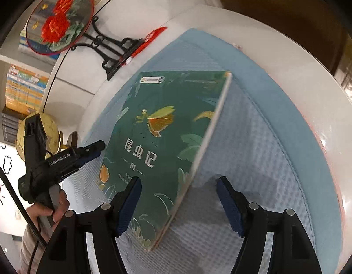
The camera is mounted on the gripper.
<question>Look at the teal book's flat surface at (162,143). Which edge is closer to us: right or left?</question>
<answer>Right</answer>
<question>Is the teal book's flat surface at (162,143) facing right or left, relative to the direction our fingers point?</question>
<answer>Left</answer>
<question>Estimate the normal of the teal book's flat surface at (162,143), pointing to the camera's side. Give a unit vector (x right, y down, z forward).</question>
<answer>x=-0.54, y=-0.25, z=-0.80</answer>
